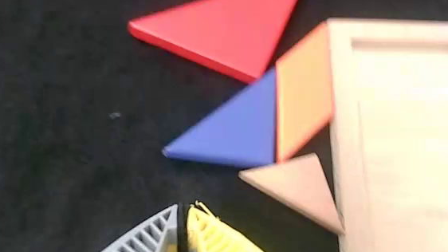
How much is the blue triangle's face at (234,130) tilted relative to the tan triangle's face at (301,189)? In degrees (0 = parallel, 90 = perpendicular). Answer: 3°
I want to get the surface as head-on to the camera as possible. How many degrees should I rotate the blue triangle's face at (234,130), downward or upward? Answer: turn it down by 22°
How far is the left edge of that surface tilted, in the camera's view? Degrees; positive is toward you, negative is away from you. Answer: 7
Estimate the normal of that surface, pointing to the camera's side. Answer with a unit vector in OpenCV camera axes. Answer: x=0.09, y=-0.38, z=-0.92
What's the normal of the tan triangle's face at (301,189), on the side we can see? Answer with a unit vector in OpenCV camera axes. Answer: x=0.04, y=-0.35, z=-0.94
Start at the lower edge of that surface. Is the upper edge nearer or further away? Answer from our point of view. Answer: further away
